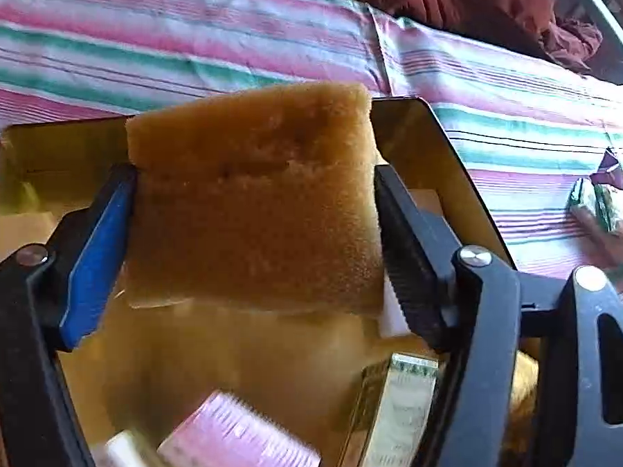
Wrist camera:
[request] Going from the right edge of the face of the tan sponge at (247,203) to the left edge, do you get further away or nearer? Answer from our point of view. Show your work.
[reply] Normal (right, down, forward): (-0.09, 0.05, -0.99)
Result: Further away.
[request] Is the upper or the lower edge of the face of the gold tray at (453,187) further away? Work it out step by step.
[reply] Normal (right, down, forward): (-0.87, 0.17, -0.47)
Result: The lower edge.
